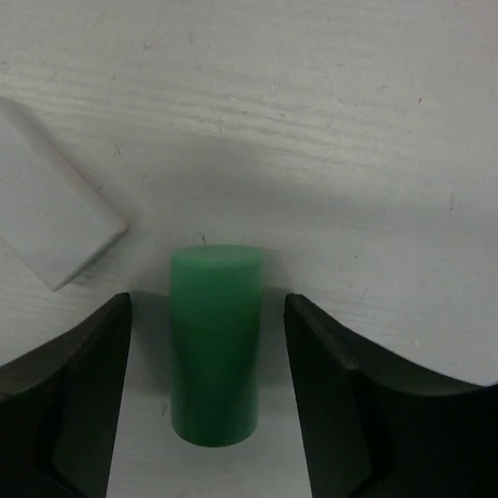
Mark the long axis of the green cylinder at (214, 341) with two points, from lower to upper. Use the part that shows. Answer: (216, 446) and (212, 246)
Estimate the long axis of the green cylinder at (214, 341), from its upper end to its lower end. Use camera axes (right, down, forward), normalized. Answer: [0.01, 0.98, 0.18]
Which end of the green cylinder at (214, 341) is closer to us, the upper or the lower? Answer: the upper end
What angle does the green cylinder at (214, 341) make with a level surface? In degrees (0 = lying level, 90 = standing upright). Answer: 0°
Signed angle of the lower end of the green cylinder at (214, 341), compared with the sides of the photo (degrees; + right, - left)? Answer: 1
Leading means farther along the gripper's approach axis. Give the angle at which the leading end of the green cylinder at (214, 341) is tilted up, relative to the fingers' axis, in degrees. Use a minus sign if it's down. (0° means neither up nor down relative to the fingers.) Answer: 50
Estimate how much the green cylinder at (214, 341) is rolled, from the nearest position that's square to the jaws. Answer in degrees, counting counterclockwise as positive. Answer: 2
